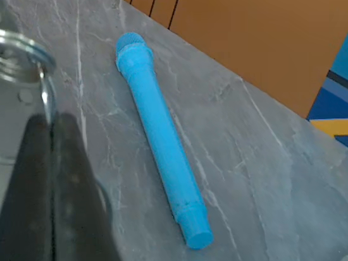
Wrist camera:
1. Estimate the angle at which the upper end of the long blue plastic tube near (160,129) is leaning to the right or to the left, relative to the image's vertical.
20° left
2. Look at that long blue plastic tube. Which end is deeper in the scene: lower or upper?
upper
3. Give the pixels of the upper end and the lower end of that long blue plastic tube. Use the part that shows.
(126,33) and (203,248)
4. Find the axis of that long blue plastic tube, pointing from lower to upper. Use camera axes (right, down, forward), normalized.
x=-0.31, y=-0.79, z=0.53
